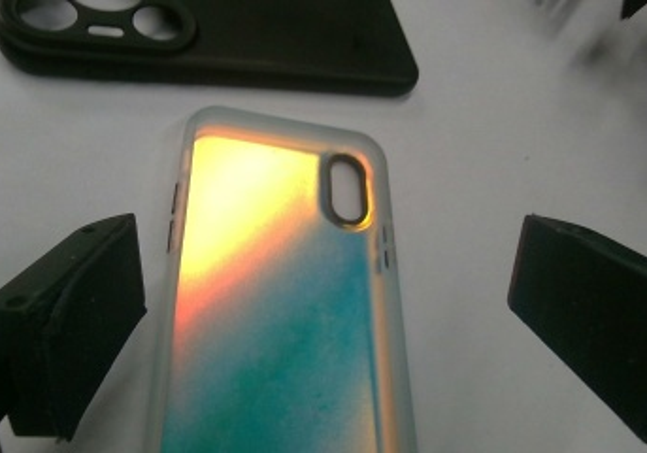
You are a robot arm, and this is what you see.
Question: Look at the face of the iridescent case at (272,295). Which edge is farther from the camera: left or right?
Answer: the right edge

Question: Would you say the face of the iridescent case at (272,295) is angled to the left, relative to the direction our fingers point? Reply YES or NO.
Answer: NO

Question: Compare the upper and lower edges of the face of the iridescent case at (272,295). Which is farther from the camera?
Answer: the upper edge

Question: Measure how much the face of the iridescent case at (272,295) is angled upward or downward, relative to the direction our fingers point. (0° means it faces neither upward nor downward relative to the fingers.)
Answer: 42 deg upward

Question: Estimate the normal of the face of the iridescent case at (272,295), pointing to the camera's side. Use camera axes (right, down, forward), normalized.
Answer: (0.37, -0.39, -0.84)

